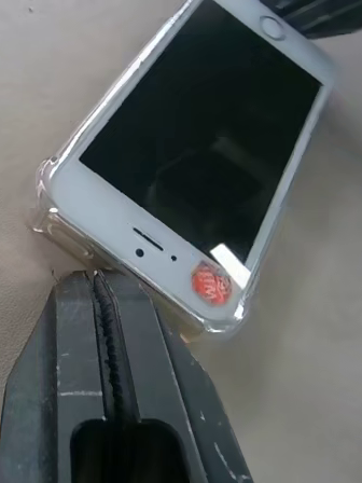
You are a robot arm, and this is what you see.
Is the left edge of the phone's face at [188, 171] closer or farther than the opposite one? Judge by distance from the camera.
Closer.
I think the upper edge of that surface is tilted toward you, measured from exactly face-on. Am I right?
No.
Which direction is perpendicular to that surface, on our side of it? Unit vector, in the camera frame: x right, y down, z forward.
(0.51, -0.31, -0.80)
